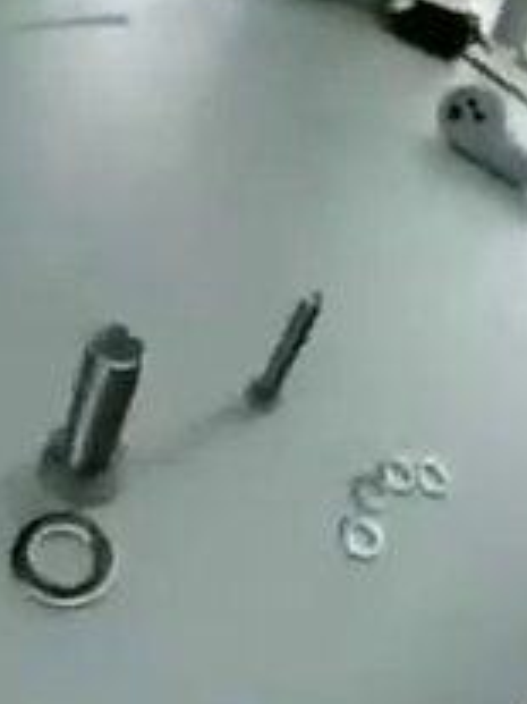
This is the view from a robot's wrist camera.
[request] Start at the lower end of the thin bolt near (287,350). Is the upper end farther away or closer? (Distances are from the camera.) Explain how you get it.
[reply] Ends: upper (317,292); lower (256,408)
Axis, lower to upper (right, down, forward): (0.34, -0.66, -0.67)
Result: closer
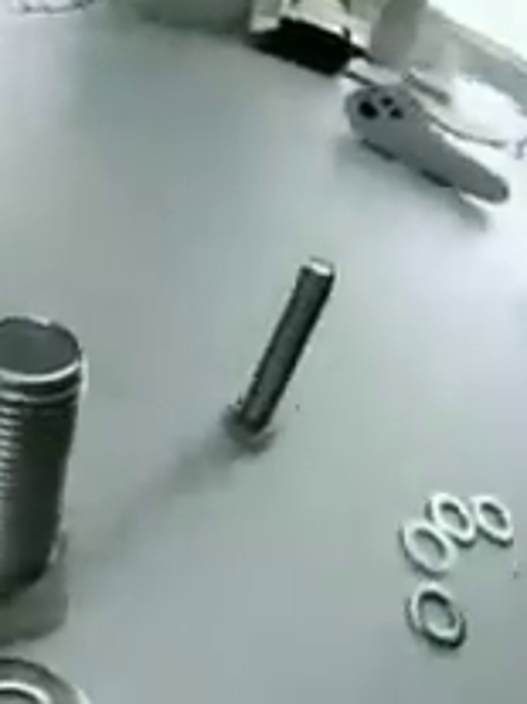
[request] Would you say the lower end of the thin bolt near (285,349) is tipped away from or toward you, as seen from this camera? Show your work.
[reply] Ends: lower (242,437); upper (326,262)
Axis, upper to lower (right, down, forward): (-0.35, 0.74, 0.57)
Result: away
